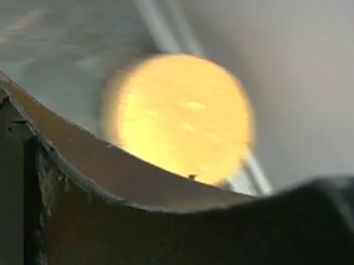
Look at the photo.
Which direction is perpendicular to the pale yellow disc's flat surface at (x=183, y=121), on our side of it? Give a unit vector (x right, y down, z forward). (0.39, 0.02, -0.92)
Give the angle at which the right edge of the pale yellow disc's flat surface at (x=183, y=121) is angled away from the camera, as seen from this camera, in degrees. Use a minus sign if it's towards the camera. 24
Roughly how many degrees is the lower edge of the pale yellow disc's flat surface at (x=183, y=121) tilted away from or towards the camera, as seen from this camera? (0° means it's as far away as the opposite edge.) 0 degrees.
